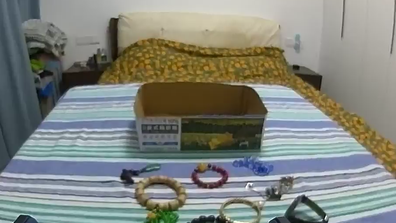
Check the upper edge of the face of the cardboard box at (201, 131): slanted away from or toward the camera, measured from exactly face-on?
Toward
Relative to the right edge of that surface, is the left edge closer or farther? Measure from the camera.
Closer
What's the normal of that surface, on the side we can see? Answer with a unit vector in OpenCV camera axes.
x=0.12, y=0.39, z=-0.91
